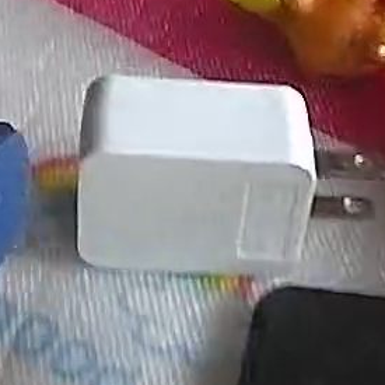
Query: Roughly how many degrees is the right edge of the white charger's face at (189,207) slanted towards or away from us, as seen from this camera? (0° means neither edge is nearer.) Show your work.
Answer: Normal (right, down, forward): x=0.00, y=0.69, z=-0.73
Result: 0°.
